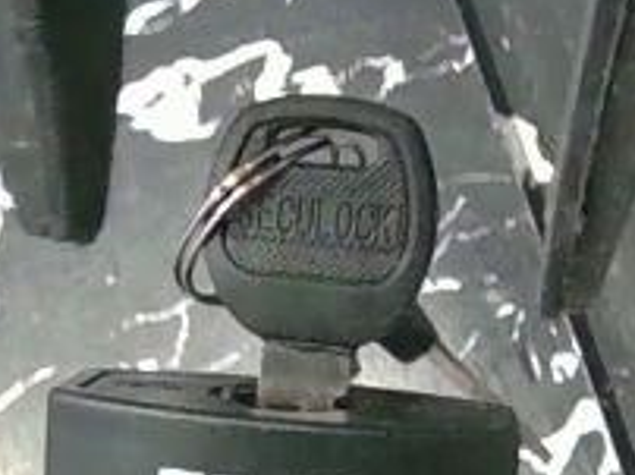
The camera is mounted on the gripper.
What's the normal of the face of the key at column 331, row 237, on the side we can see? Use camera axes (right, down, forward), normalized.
(-0.02, -0.13, -0.99)
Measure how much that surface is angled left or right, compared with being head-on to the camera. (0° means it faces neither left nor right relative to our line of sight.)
Left by 1°
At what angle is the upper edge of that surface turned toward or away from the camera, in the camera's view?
Away by 7°
